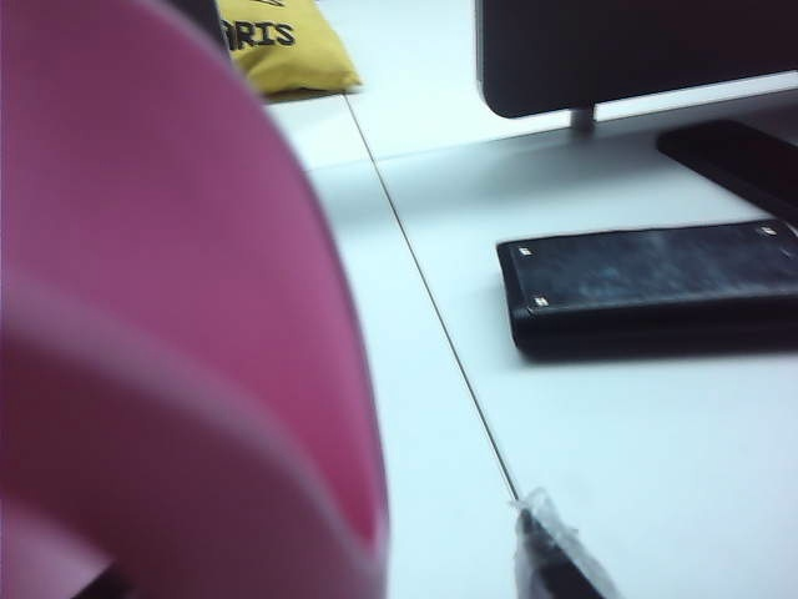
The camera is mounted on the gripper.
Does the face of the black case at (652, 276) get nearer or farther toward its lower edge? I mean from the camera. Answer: nearer
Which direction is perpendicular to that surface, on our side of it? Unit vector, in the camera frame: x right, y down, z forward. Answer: x=-0.11, y=-0.76, z=-0.64
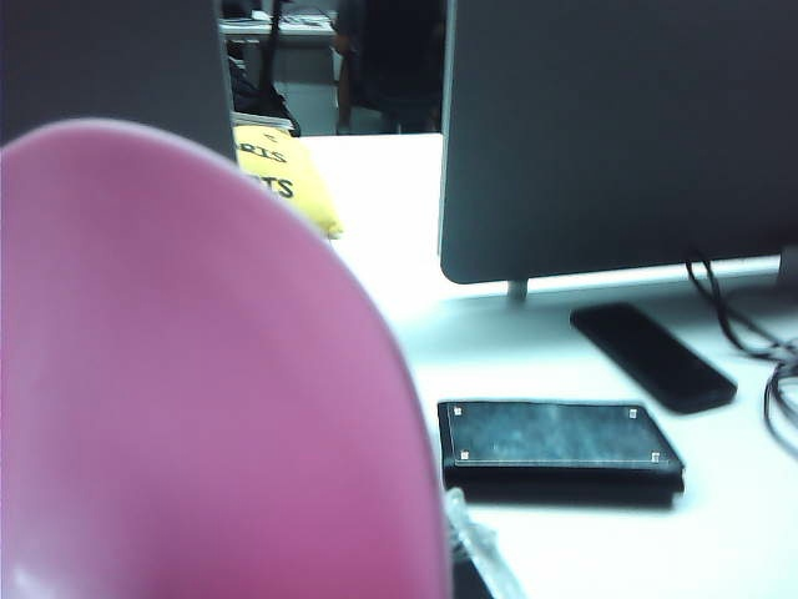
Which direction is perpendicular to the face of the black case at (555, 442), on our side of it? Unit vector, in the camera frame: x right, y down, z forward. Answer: x=0.01, y=-0.85, z=-0.53
